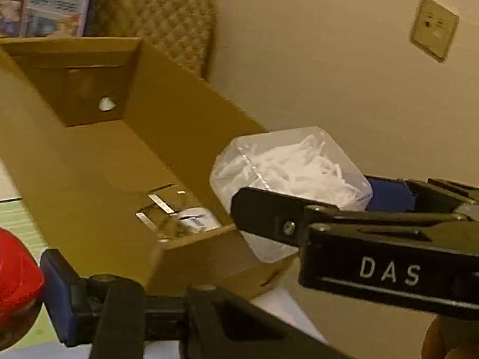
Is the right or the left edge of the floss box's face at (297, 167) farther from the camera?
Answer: The right edge
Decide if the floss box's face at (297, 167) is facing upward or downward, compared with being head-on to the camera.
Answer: Upward
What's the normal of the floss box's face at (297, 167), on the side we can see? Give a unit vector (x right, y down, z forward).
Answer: (0.48, -0.64, -0.60)
